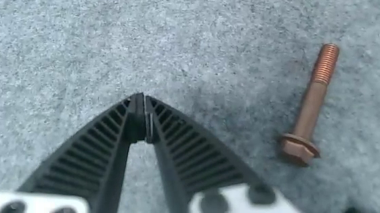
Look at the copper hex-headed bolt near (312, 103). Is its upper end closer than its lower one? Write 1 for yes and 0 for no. 0
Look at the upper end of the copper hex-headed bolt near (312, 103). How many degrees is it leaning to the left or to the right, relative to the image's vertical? To the right by 17 degrees
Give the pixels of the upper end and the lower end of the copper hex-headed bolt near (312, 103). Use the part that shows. (331, 43) and (294, 163)
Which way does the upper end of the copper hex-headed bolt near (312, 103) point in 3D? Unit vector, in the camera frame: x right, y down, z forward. [0.44, -0.82, 0.36]
